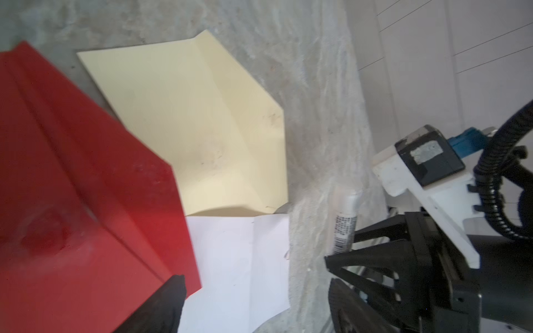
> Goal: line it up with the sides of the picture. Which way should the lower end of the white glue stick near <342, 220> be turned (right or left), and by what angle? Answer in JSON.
{"turn": "right", "degrees": 8}
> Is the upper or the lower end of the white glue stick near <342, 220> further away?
Lower.
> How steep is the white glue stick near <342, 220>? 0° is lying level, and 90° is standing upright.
19°.
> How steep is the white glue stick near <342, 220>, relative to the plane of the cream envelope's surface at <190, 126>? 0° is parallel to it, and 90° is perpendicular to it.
19°.
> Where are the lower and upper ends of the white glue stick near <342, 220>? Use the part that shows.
<337, 258> and <347, 184>
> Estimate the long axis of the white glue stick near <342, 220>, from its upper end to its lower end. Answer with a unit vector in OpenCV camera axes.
[0.02, 0.96, 0.29]
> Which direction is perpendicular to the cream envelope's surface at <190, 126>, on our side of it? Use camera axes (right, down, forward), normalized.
[0.65, -0.13, -0.75]
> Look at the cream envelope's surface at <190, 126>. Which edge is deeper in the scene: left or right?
Right.
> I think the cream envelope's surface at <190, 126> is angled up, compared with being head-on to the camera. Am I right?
Yes.
